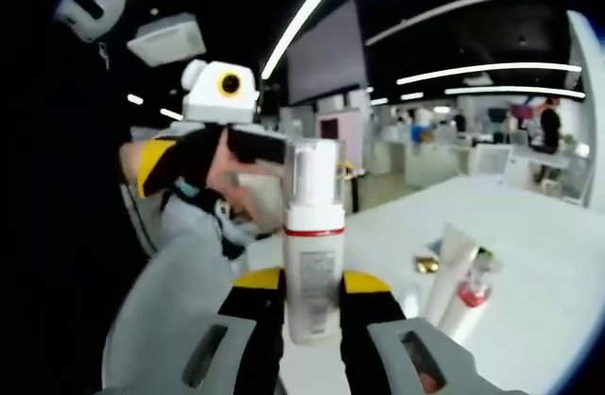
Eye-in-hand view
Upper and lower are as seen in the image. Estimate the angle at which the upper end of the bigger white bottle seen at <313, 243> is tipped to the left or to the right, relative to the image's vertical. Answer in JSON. {"direction": "right", "degrees": 1}
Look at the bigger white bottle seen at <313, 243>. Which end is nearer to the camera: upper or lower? The upper end.
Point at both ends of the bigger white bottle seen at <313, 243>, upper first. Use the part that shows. <314, 139> and <311, 344>
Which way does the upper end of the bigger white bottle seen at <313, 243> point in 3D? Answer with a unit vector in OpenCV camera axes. (0.01, -0.98, -0.20)
